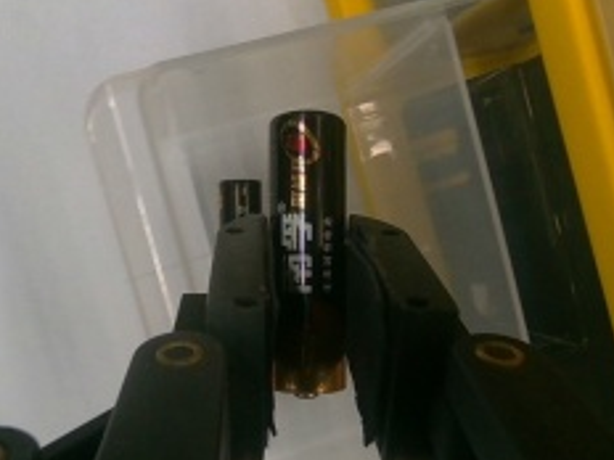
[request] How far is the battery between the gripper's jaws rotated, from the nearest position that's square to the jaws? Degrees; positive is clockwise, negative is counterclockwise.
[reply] -2
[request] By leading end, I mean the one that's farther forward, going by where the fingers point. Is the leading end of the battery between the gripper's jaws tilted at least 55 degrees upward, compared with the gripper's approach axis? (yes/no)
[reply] yes
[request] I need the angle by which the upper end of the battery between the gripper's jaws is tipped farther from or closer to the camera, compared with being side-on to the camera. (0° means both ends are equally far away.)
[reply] farther from the camera by 2 degrees
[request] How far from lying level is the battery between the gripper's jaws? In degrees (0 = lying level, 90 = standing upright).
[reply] 4 degrees
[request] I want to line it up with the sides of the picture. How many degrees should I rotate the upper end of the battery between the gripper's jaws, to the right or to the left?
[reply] turn it to the right by 2 degrees
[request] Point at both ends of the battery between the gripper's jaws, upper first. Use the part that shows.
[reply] (303, 111) and (312, 395)
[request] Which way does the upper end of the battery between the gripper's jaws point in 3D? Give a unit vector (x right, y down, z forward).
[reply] (-0.03, -1.00, 0.07)
